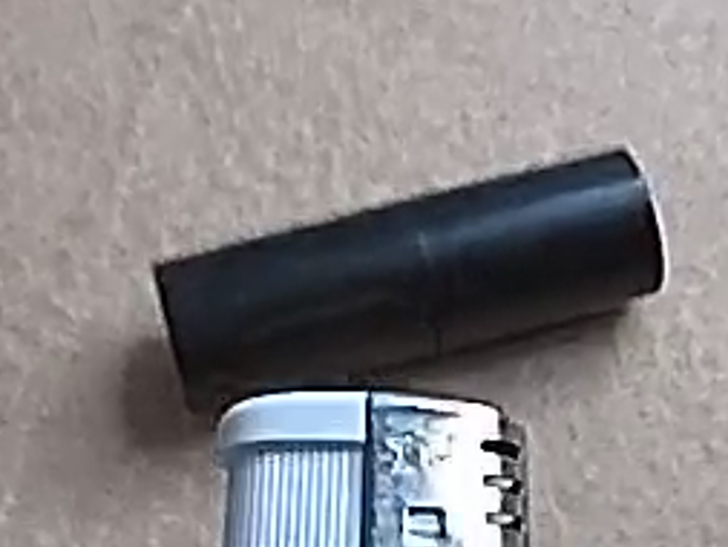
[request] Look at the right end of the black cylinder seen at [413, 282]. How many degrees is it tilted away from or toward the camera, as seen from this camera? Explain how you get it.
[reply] Ends: right [657, 220]; left [169, 346]
Axis, left to right (right, down, forward): [0.96, -0.25, 0.10]
Result: Away from the camera by 7 deg
